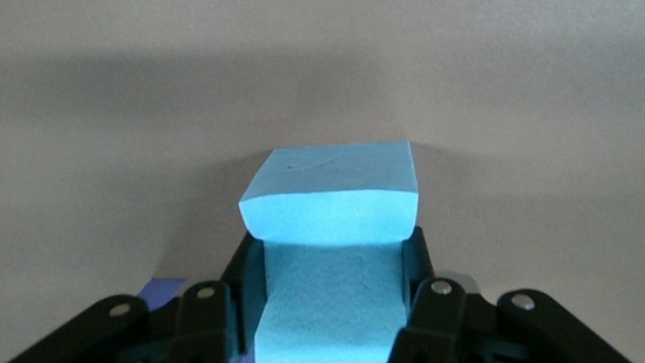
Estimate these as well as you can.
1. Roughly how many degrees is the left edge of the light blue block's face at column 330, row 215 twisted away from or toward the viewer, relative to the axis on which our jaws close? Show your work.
Normal (right, down, forward): x=-0.10, y=0.45, z=-0.89
Line between the fingertips: x=1.00, y=-0.01, z=-0.09
Result: 2° away
